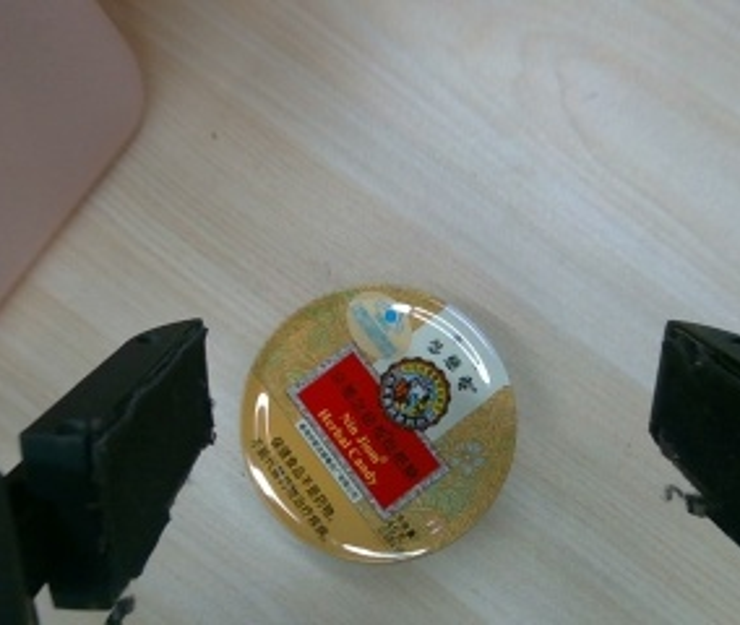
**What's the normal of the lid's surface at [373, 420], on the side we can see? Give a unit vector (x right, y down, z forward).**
x=-0.02, y=-0.12, z=-0.99

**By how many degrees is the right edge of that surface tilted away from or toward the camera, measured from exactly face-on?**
1 degree toward the camera

